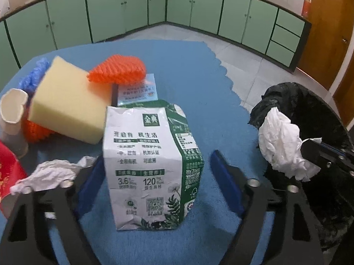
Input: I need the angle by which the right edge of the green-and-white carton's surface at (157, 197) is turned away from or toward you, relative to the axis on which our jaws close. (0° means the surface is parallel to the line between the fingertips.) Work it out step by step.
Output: Normal (right, down, forward): x=0.25, y=0.24, z=-0.94
Line between the fingertips: x=0.99, y=0.00, z=0.13
Result: 7 degrees away from me
